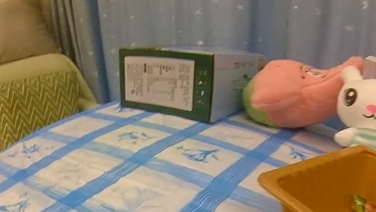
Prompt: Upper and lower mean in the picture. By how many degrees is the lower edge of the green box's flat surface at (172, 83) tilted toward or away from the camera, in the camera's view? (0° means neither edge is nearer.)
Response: away by 7°

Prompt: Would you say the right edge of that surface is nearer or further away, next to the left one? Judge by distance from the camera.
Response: nearer

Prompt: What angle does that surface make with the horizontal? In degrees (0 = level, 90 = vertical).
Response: 86°

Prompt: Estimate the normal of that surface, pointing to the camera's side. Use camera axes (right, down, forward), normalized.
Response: (-0.52, 0.16, -0.84)

